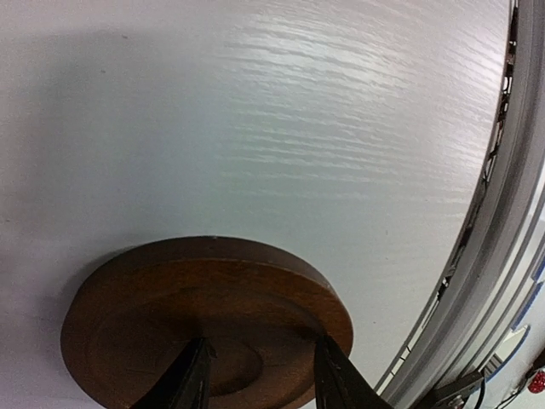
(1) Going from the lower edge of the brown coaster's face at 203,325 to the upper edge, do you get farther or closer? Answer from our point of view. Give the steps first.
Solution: Normal (right, down, forward): [0.19, 0.39, -0.90]
Result: closer
